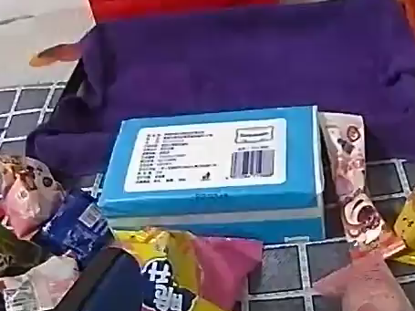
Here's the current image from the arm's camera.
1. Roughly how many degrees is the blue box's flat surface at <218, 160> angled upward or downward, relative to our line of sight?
44° up
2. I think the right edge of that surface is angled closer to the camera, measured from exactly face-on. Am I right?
yes
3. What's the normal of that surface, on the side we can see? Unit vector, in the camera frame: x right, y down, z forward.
x=-0.21, y=-0.69, z=-0.70
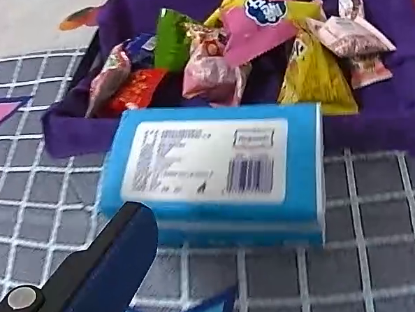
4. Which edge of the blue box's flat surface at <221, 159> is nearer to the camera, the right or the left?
right
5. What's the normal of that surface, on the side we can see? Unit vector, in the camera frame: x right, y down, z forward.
x=-0.26, y=-0.51, z=-0.82
